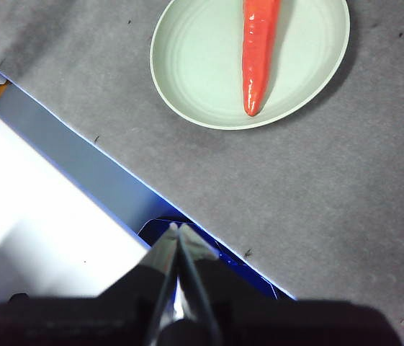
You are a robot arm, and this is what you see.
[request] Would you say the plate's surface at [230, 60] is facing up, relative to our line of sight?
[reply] Yep
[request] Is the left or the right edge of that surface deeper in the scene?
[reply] Left
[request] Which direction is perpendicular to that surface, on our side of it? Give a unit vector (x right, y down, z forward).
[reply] (-0.28, -0.24, -0.93)
